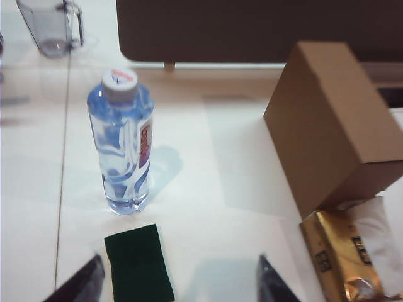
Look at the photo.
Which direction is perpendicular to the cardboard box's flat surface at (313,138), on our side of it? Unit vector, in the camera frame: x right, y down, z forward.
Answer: [-0.98, 0.06, -0.19]
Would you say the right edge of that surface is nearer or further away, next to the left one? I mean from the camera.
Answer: Nearer.
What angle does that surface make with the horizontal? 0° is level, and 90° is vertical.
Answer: 88°.
